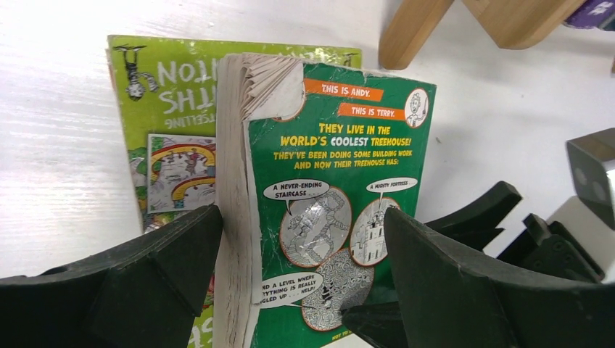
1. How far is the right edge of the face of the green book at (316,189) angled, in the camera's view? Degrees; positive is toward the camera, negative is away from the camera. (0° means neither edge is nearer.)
-35
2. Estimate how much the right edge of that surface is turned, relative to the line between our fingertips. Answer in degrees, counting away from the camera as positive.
33
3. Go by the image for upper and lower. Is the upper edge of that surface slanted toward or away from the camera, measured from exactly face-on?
Toward
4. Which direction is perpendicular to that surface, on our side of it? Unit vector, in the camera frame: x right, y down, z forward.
(0.52, 0.27, -0.81)
